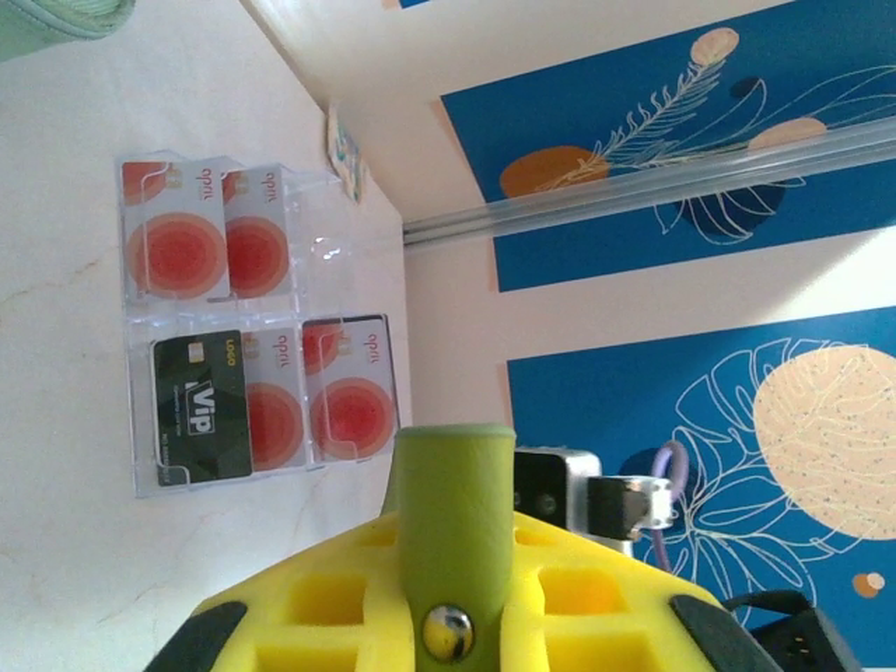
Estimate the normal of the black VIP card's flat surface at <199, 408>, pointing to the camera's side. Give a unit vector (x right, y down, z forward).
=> (0.10, -0.17, -0.98)
